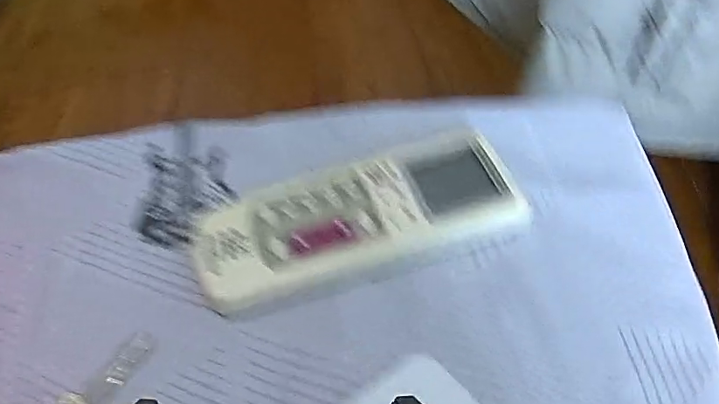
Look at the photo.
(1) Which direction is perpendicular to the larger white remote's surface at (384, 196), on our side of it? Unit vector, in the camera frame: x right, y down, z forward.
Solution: [-0.10, -0.64, -0.76]
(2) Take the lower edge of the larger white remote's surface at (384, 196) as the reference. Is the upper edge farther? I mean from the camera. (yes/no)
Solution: Yes
